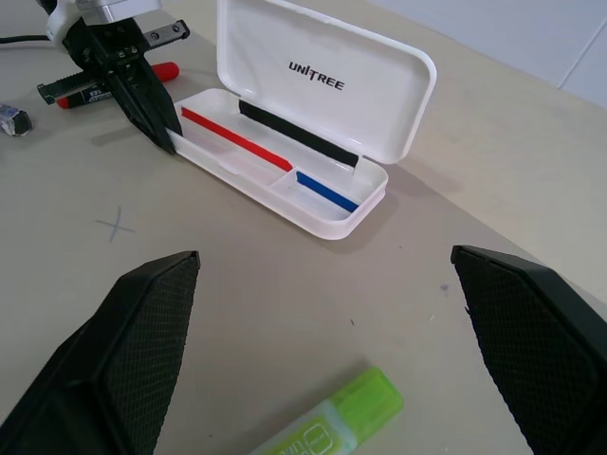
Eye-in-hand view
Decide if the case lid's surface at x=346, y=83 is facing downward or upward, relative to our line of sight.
Downward.
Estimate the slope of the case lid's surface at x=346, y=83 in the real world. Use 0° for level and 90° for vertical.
90°.
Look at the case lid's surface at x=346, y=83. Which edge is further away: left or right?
The left edge.
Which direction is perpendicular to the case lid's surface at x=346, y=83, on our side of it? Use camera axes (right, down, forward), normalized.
(-0.57, 0.53, -0.63)
